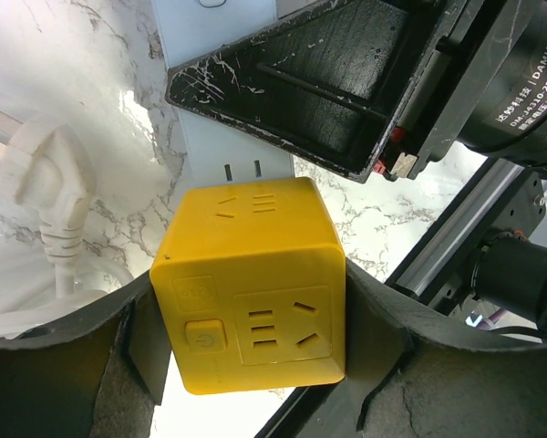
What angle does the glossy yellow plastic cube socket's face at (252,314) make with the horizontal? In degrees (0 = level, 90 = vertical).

27°

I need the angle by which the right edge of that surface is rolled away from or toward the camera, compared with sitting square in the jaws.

2° away

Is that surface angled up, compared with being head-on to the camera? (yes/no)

No

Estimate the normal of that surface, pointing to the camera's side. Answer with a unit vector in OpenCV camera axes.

[0.07, 0.34, -0.94]

